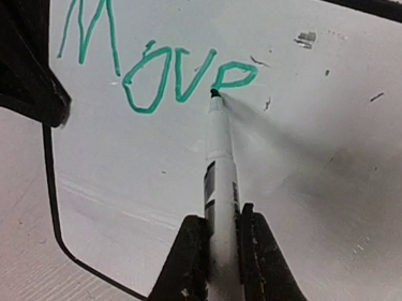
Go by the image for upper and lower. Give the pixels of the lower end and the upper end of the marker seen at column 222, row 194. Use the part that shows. column 227, row 300 and column 217, row 89
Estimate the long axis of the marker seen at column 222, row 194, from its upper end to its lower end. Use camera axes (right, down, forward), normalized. (-0.01, 0.68, -0.73)
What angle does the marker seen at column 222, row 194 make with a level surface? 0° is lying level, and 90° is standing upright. 23°.
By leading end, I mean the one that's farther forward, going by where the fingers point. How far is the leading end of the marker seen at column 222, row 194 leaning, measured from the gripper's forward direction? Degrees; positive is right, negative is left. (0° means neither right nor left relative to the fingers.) -2
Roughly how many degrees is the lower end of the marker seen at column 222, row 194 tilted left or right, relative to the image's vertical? Right by 3°.
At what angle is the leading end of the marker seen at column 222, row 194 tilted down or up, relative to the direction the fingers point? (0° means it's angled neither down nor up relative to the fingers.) 0°.
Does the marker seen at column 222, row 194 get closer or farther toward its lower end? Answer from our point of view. Closer.
